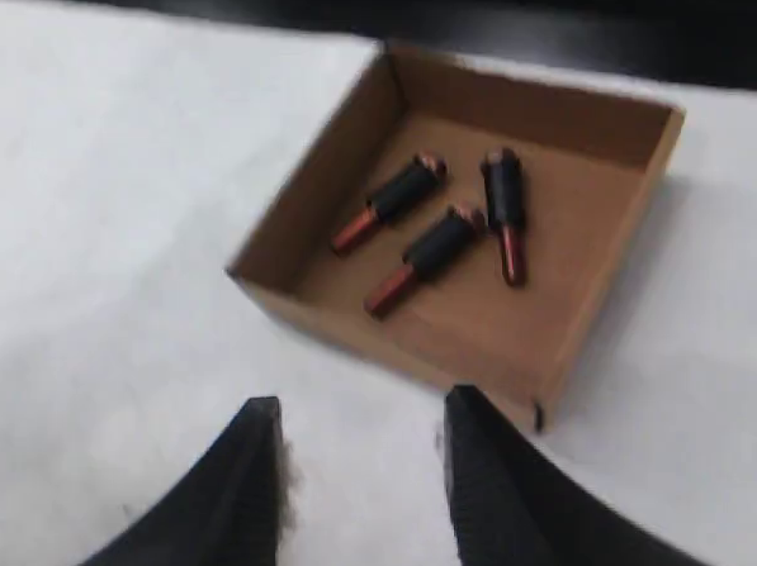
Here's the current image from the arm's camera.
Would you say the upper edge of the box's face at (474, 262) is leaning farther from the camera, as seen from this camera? Yep
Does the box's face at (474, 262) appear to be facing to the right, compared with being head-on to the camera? Nope
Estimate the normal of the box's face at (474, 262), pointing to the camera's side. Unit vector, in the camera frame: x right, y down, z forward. x=-0.26, y=-0.50, z=-0.83
